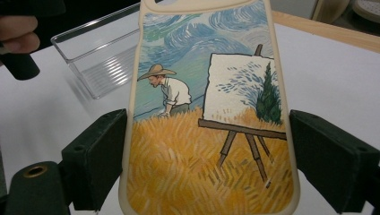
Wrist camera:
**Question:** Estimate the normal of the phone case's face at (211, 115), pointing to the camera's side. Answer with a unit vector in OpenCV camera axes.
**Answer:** x=-0.07, y=-0.30, z=-0.95

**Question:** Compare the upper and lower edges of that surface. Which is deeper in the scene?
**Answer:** upper

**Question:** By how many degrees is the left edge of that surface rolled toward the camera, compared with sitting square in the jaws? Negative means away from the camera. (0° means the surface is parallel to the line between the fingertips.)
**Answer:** -4

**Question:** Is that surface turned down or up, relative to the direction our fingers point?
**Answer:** up

